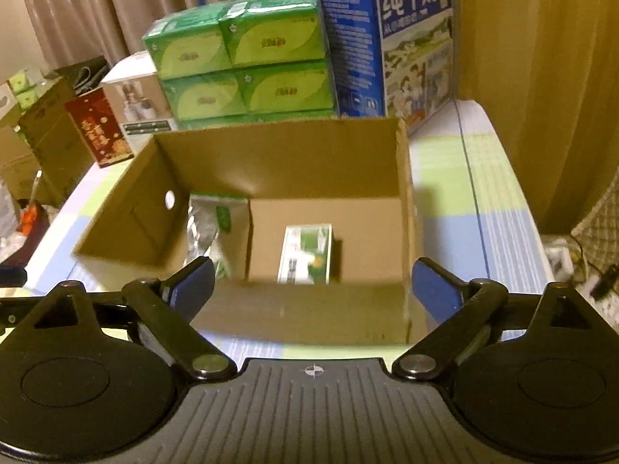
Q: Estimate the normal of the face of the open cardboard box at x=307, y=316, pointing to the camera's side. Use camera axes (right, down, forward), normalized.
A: x=-0.13, y=0.78, z=-0.61
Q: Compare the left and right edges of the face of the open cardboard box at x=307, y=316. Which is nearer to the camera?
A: Right.
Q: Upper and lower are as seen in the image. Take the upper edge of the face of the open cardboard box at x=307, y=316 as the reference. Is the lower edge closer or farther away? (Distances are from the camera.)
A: Farther away.
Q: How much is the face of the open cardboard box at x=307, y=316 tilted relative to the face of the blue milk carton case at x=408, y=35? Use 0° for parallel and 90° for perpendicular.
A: 51°.
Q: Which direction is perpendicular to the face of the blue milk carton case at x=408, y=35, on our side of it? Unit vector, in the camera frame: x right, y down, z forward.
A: x=0.68, y=0.47, z=-0.56
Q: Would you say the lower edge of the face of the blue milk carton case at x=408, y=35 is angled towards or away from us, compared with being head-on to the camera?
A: Away.
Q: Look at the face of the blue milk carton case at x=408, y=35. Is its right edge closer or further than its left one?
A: Further.
